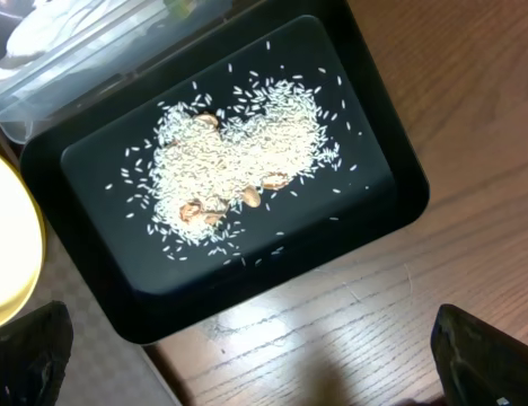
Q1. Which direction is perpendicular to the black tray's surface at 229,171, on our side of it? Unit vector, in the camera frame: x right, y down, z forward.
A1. x=-0.01, y=0.18, z=-0.98

